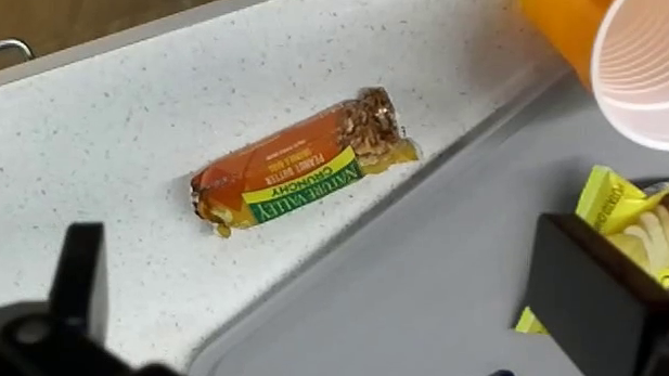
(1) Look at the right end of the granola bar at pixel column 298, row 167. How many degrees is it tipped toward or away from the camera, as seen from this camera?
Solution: Toward the camera by 2°.
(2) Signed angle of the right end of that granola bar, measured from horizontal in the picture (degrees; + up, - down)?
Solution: 24
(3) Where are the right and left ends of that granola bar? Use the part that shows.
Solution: column 404, row 120 and column 195, row 213
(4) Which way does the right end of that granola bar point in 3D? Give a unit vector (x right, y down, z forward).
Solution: (0.91, -0.41, 0.00)
